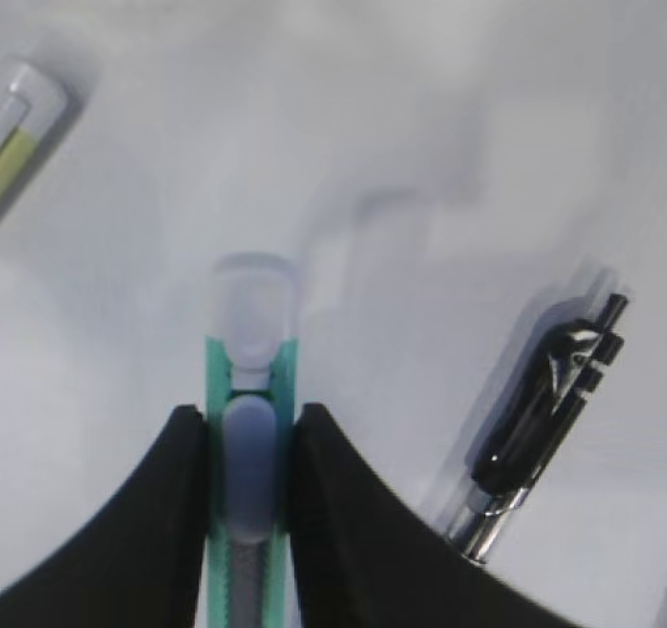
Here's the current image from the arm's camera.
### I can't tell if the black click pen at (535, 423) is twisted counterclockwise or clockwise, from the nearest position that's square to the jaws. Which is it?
Clockwise

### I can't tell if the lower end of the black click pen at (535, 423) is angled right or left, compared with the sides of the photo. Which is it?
Left

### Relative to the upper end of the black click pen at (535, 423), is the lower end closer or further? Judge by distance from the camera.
Further

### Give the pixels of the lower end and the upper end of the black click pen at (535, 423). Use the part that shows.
(461, 553) and (611, 290)

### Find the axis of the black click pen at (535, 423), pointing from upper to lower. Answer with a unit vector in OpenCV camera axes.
(-0.44, 0.89, 0.14)

